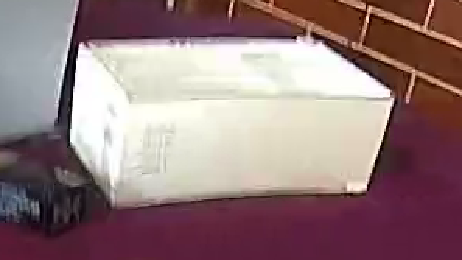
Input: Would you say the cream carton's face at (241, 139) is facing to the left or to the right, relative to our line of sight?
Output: to the right
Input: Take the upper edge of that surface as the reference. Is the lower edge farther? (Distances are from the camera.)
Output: yes
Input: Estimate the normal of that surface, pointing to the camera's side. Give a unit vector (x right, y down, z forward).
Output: [0.34, 0.28, -0.90]
